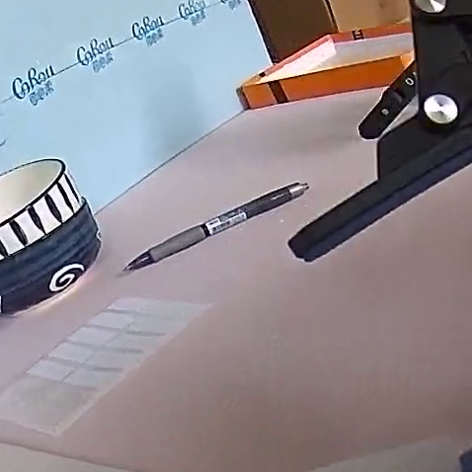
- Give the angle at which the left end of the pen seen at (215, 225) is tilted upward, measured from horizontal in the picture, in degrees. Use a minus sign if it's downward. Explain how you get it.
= Ends: left (124, 269); right (308, 184)
Result: -25
